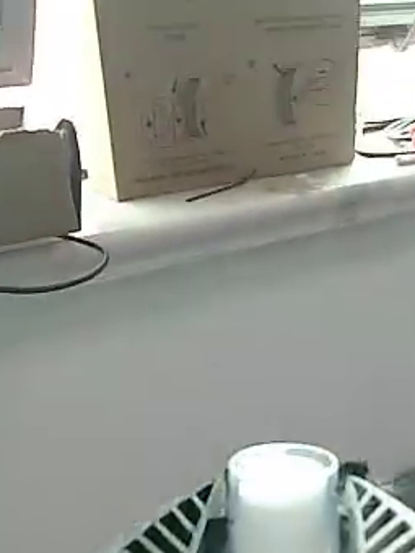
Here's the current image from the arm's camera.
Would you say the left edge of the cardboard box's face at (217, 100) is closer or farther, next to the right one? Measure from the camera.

closer

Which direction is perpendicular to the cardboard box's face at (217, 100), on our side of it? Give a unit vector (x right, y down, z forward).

(0.43, 0.26, -0.86)

